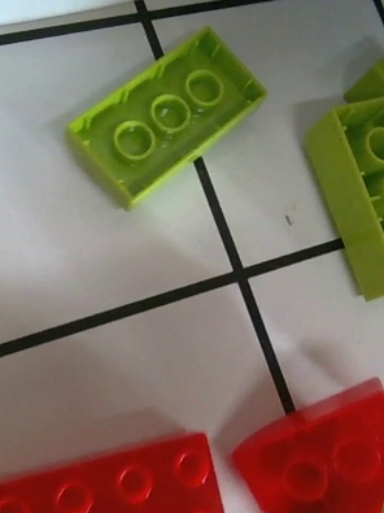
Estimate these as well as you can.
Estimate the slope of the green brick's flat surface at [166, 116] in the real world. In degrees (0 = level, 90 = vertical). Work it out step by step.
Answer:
Normal (right, down, forward): [0.29, -0.27, -0.92]
Up: [0.29, -0.27, -0.92]
Result: 0 degrees
